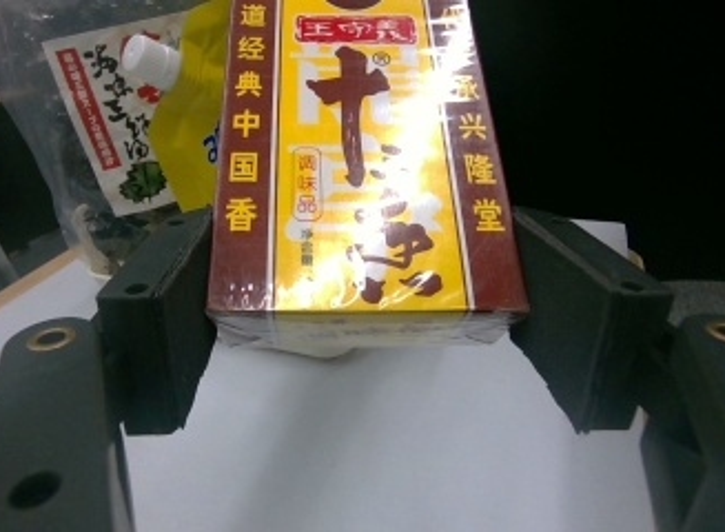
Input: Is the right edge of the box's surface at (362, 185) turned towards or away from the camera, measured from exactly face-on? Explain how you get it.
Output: Normal (right, down, forward): [0.13, -0.39, -0.91]
Result: away
